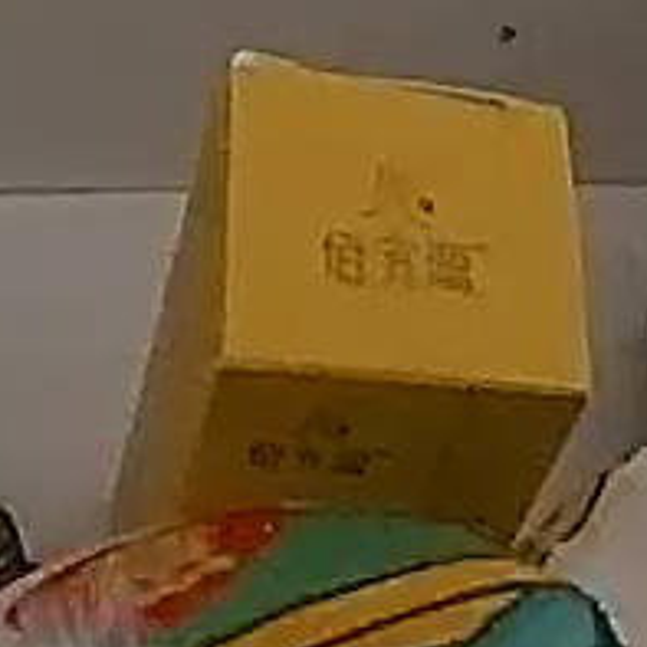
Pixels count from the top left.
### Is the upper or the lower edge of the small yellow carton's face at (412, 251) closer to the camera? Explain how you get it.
Normal (right, down, forward): x=0.22, y=-0.48, z=-0.85
Result: The lower edge

